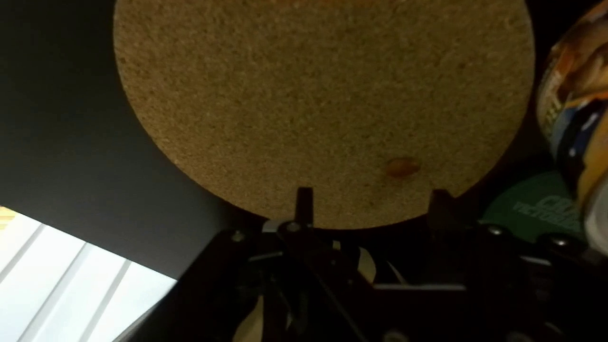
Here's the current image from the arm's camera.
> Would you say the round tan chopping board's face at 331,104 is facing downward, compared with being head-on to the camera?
yes
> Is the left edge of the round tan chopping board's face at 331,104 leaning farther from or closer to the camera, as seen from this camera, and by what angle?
farther by 8°
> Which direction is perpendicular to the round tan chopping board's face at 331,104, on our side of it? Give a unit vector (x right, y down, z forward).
[-0.17, 0.73, -0.66]
